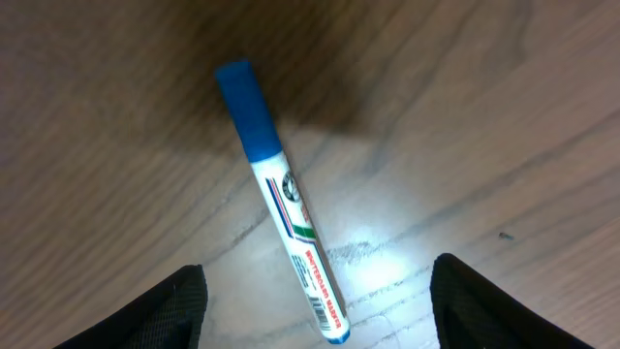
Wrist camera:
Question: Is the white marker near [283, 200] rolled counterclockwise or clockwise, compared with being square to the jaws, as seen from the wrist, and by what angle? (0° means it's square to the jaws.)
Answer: 19 deg counterclockwise

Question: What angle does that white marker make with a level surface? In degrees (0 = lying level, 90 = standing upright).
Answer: 1 deg

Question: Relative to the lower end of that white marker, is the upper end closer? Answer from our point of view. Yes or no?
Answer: Yes

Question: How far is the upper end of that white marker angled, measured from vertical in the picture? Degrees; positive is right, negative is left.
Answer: -21

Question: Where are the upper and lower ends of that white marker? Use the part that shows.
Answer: [231, 63] and [339, 344]

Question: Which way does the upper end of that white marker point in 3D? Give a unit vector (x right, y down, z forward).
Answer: [-0.32, -0.91, -0.27]

